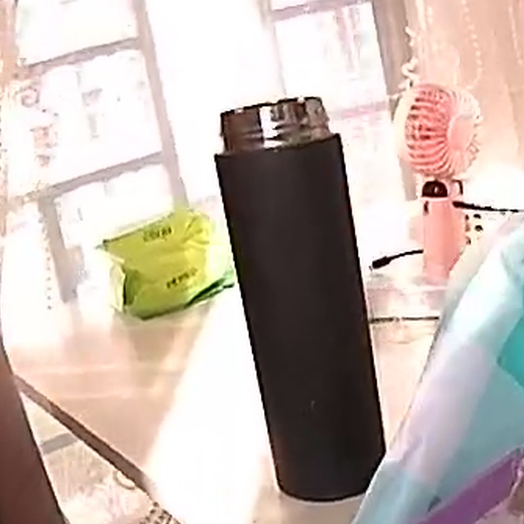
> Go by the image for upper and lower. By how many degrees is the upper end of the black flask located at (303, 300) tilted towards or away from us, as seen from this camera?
16° towards
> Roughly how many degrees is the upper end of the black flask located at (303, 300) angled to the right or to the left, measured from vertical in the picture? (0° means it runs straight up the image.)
10° left
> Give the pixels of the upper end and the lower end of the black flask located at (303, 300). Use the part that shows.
(265, 101) and (339, 501)
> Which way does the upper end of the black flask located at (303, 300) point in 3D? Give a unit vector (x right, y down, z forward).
(-0.19, -0.96, -0.22)
